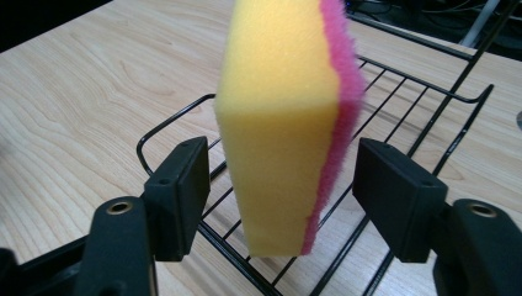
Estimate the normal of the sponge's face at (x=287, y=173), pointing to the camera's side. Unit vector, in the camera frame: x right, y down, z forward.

(-0.10, 0.79, -0.60)

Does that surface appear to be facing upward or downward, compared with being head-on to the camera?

down

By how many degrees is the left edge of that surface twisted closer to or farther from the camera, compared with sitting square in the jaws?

farther by 6 degrees

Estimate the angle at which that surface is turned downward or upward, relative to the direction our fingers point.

down by 35 degrees

